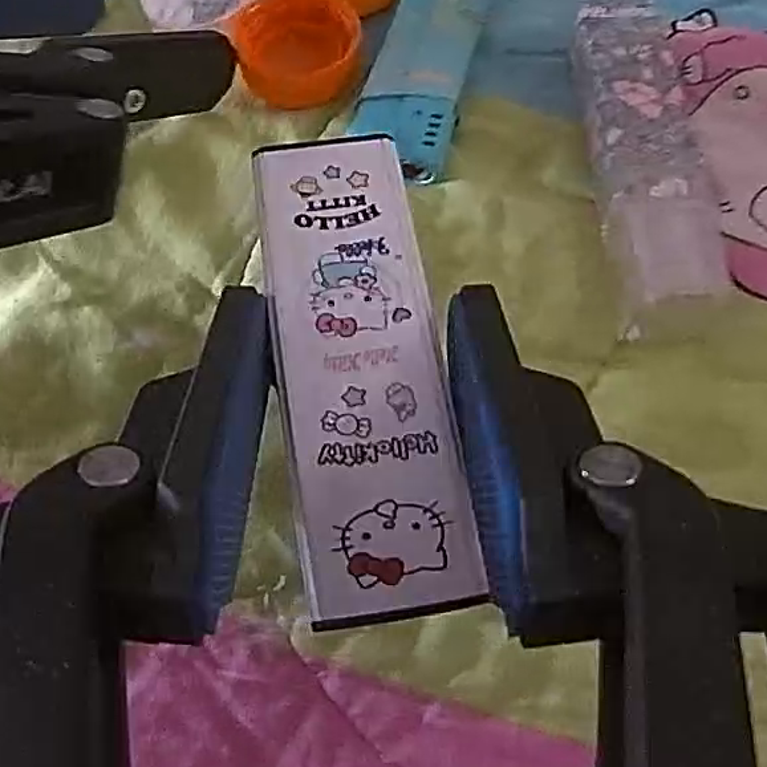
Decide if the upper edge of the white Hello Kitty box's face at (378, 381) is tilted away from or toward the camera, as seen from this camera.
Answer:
Away.
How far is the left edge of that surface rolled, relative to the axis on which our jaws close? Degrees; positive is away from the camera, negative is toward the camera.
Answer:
0
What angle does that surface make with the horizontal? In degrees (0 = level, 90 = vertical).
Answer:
4 degrees.
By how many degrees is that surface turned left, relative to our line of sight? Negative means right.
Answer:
-2
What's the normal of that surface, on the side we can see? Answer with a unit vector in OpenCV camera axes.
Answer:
[0.03, -0.33, -0.94]
